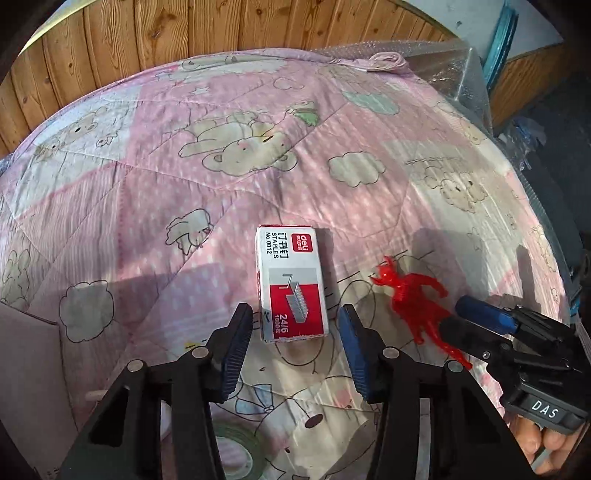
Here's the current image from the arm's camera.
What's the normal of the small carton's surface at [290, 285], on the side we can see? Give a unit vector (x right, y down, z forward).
x=0.20, y=-0.42, z=-0.88
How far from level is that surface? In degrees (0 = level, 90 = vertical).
3°
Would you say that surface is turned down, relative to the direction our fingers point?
no
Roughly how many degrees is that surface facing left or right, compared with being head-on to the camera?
11° right
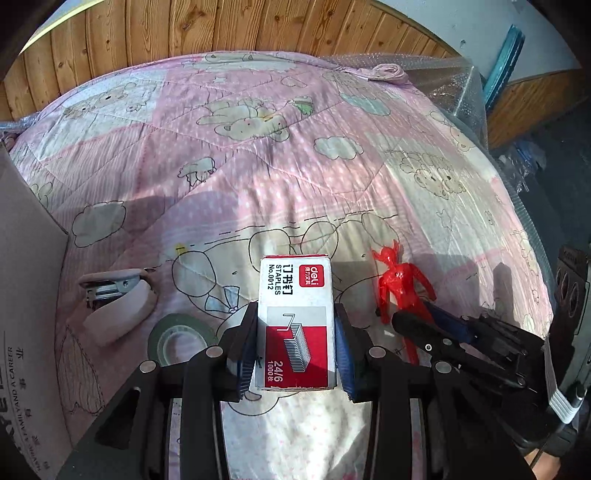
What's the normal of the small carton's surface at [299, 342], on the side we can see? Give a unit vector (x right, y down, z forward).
x=0.00, y=-0.45, z=-0.89
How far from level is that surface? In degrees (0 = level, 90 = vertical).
13°
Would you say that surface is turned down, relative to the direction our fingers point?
no
